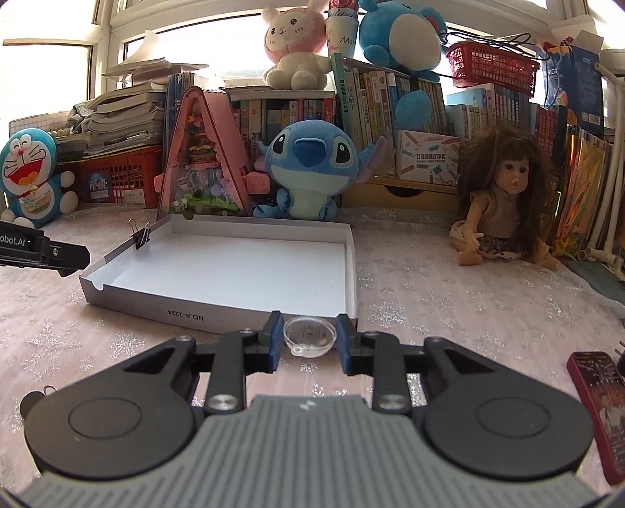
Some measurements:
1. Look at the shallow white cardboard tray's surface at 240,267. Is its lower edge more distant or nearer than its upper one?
nearer
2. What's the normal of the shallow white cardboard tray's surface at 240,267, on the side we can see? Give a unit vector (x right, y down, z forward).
(0.05, -0.89, -0.45)
